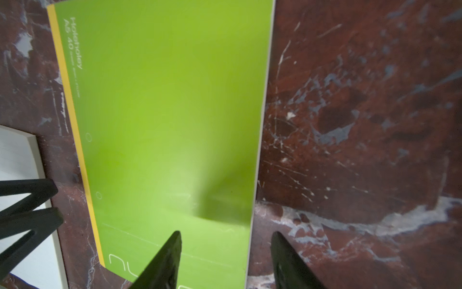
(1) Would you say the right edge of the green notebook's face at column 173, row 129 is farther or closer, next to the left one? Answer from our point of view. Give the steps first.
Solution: Normal (right, down, forward): [-0.23, 0.25, -0.94]
Result: closer
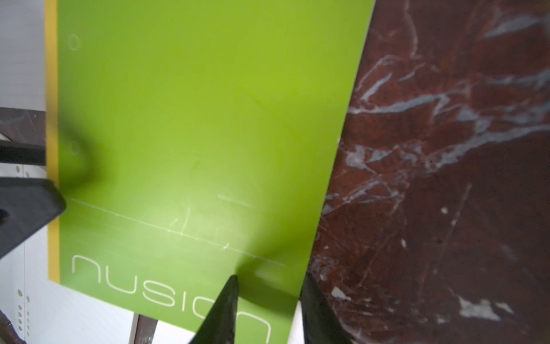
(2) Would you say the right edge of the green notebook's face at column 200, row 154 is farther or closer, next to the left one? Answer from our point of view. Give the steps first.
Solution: Normal (right, down, forward): [-0.11, 0.18, -0.98]
Result: closer
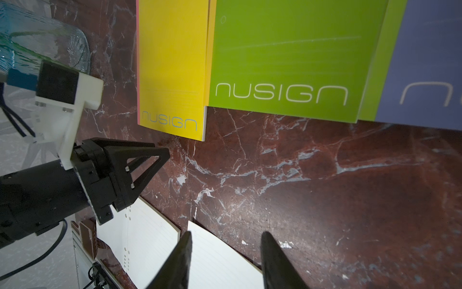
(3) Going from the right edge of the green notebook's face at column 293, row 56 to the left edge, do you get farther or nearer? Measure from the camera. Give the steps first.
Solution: Normal (right, down, forward): [-0.50, 0.10, -0.86]
Result: farther
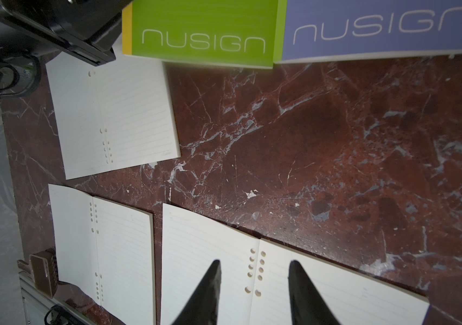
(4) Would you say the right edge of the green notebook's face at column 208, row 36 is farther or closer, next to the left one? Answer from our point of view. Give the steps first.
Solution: Normal (right, down, forward): [-0.15, 0.19, -0.97]
Result: closer
